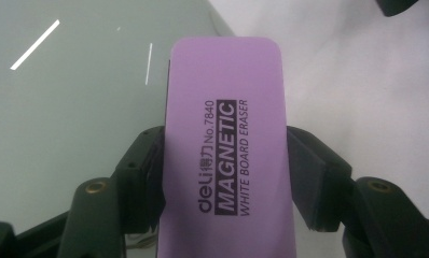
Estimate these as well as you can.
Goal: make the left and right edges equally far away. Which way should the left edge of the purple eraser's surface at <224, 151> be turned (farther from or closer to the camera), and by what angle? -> Turn it farther from the camera by 5°
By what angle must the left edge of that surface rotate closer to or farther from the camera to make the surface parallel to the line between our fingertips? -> Turn it closer to the camera by 1°
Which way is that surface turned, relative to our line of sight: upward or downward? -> Up
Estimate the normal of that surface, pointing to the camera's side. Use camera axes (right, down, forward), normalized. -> [0.04, -0.24, -0.97]
